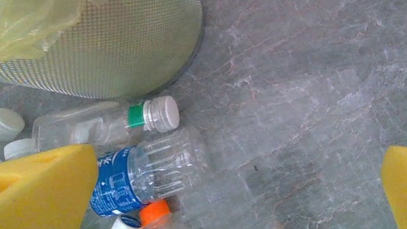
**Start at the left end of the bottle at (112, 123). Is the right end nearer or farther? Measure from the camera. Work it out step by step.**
Ends: right (179, 114); left (32, 134)
Axis, left to right (right, down, forward): x=0.95, y=-0.12, z=-0.28
Result: Nearer.

